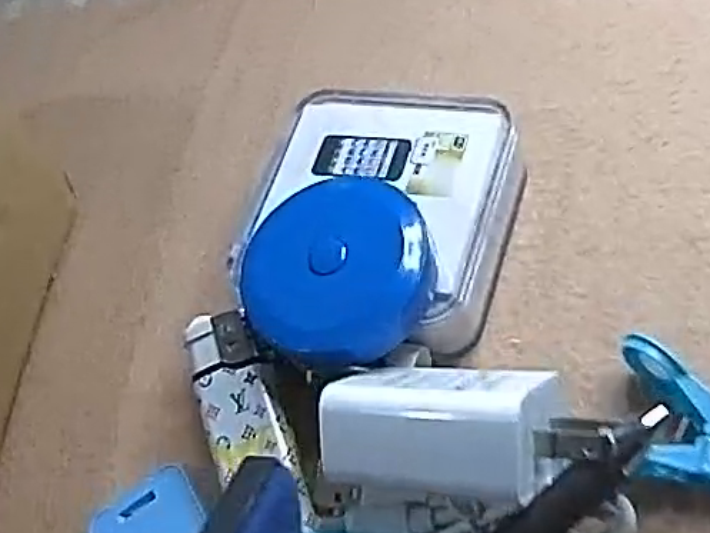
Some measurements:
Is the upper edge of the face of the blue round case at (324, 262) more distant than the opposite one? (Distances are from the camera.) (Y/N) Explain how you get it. Normal (right, down, forward): x=-0.33, y=-0.47, z=-0.82
Result: Y
